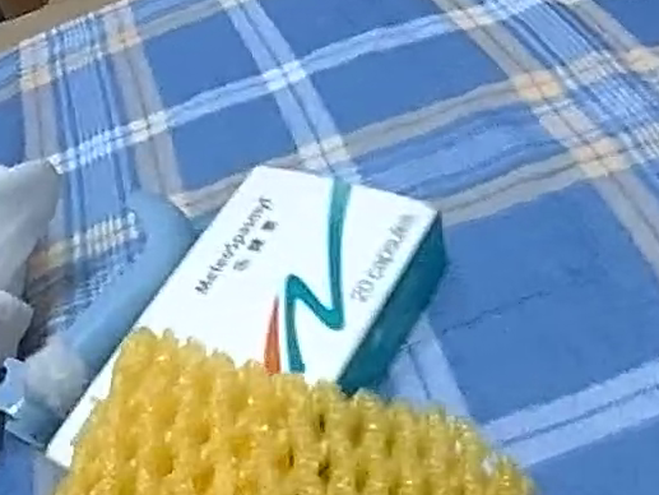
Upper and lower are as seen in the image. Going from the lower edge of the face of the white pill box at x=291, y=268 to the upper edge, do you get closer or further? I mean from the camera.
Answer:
Further.
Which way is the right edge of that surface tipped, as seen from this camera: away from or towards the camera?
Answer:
Towards.
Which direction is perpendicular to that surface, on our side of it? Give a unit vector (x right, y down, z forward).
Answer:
x=-0.19, y=-0.66, z=-0.72
